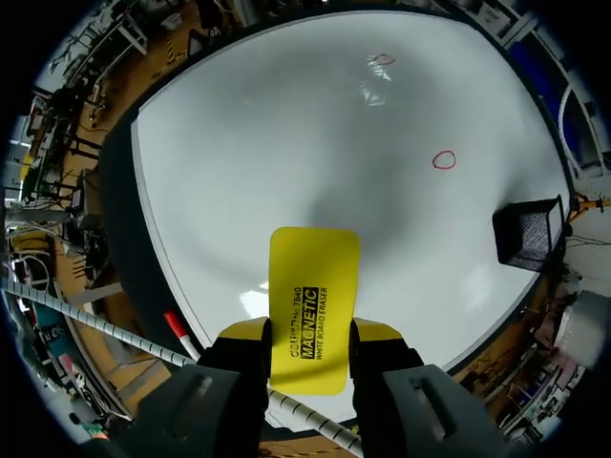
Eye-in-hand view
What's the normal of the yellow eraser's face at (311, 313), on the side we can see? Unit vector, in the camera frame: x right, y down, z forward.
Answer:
(-0.05, -0.10, -0.99)
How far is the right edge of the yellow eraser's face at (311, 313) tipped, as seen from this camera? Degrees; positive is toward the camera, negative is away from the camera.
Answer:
1
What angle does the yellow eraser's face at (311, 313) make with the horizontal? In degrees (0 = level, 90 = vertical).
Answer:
5 degrees
